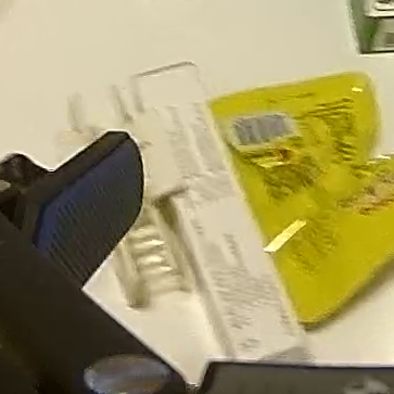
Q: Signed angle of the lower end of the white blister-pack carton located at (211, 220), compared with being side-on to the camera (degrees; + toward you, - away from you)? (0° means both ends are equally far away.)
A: 21
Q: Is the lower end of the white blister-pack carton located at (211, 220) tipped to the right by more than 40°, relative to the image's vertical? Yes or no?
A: No.
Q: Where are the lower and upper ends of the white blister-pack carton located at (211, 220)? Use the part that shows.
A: (271, 369) and (157, 68)
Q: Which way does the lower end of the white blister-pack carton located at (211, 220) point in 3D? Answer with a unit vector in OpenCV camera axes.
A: [0.31, 0.87, -0.38]
